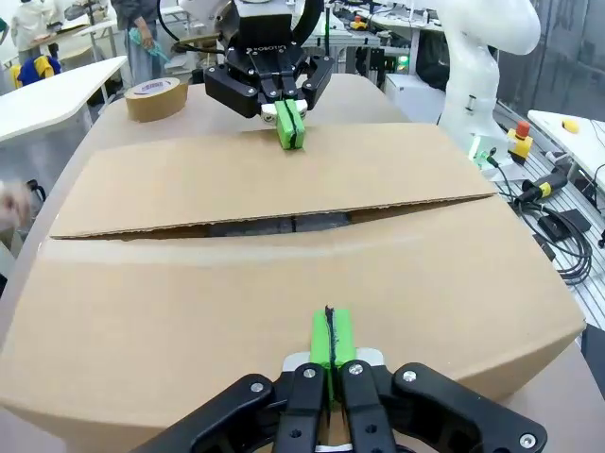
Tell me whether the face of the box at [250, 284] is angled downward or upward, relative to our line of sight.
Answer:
upward
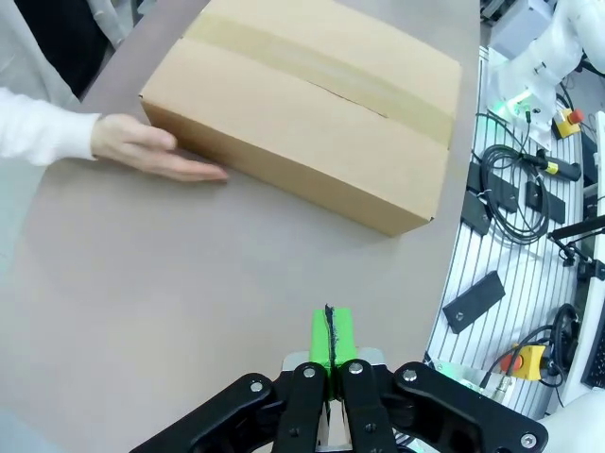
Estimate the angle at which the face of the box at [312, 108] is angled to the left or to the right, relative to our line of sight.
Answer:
13° to the right
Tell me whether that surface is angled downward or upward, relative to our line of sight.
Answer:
upward
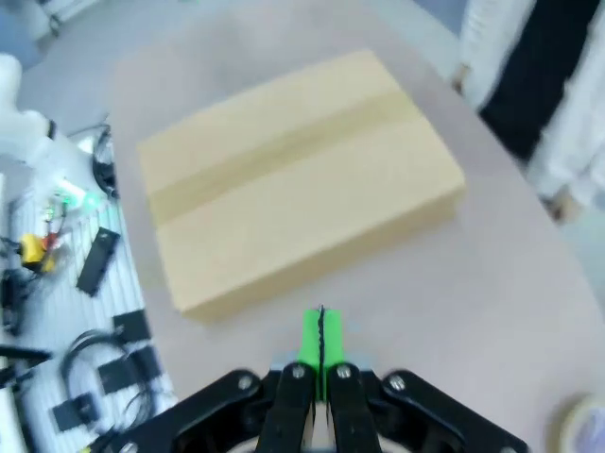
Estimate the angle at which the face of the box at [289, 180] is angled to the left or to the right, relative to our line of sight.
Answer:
11° to the left
